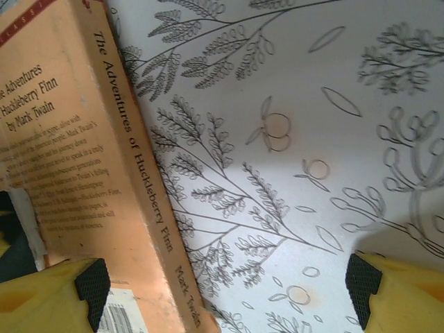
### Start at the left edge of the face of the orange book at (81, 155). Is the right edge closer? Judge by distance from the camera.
yes

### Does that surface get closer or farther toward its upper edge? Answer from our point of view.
closer

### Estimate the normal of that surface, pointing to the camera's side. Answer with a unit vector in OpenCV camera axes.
[-0.43, 0.27, -0.86]

